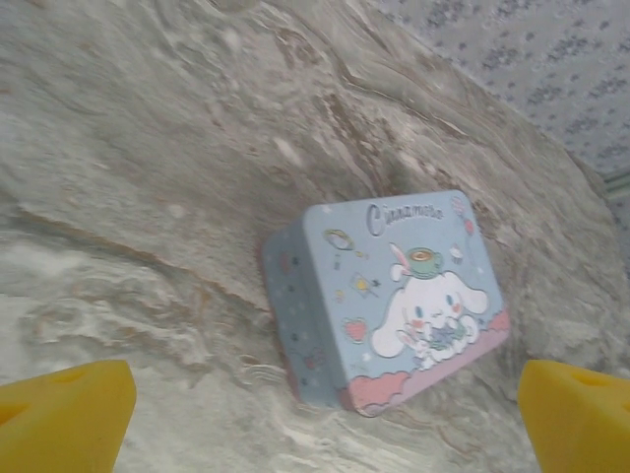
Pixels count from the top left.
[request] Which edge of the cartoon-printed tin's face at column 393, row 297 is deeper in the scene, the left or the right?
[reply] right
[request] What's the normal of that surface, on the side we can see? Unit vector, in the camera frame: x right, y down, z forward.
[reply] (0.53, -0.27, -0.80)
